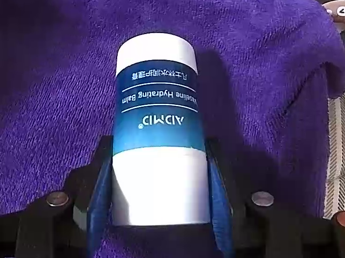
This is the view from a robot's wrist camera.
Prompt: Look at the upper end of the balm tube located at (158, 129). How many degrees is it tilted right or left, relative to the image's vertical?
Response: 1° left.

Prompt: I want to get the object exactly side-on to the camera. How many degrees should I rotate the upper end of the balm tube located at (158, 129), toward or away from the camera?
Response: Turn it 23° toward the camera.

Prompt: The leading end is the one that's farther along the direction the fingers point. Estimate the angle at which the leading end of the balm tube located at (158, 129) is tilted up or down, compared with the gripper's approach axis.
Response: 44° up.

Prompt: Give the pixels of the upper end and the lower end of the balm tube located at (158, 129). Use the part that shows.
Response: (157, 33) and (160, 225)

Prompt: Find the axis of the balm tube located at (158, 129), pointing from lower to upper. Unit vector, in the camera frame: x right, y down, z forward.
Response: [-0.04, -0.94, 0.34]

